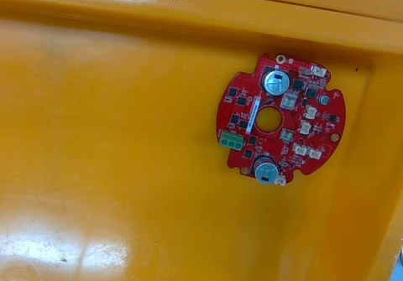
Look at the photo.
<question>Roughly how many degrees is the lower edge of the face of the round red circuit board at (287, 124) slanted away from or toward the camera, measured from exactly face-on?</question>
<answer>13° away</answer>
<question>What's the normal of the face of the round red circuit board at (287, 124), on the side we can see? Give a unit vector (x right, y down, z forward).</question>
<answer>[-0.05, 0.26, -0.96]</answer>
